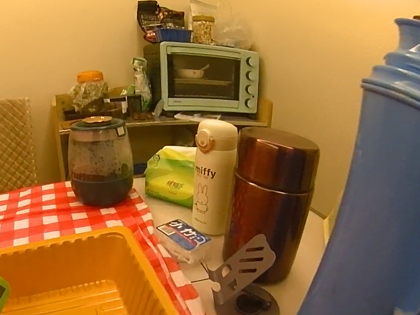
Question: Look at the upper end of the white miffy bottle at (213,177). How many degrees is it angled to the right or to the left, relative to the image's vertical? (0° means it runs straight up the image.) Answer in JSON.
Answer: {"direction": "right", "degrees": 4}

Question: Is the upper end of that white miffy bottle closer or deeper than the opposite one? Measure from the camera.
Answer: closer

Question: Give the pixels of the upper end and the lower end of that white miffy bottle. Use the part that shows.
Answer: (216,119) and (208,234)

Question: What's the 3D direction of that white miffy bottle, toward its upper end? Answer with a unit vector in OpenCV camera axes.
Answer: (0.07, -0.96, -0.26)

